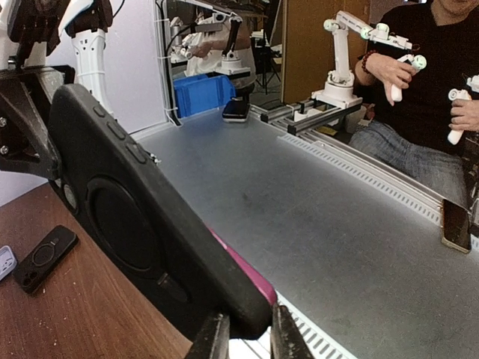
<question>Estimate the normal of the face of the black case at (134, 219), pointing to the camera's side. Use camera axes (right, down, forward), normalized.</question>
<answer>[-0.44, 0.31, -0.84]</answer>
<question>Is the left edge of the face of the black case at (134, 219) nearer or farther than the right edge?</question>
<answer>Farther.</answer>
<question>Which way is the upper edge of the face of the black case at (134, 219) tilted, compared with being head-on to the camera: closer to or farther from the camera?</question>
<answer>Closer.</answer>
